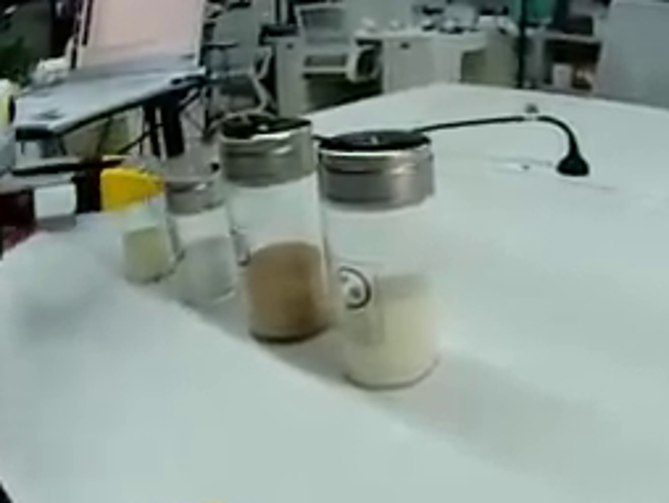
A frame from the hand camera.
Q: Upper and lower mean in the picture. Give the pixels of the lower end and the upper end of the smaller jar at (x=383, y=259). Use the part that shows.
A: (x=394, y=386) and (x=375, y=132)
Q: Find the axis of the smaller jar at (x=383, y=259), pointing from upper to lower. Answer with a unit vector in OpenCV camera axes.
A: x=0.10, y=0.92, z=0.38
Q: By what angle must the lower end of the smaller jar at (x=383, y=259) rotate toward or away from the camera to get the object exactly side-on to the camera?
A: Turn it 25° toward the camera
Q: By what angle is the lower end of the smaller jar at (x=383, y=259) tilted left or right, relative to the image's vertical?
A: 4° right
